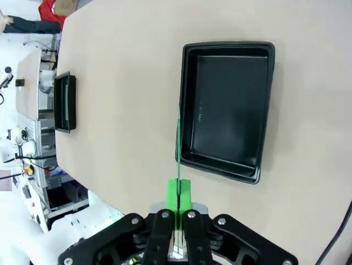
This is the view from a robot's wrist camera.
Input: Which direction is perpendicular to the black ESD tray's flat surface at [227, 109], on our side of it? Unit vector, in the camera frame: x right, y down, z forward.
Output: [-0.56, 0.10, -0.82]
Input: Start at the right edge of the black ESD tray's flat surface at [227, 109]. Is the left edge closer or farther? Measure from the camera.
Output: Farther
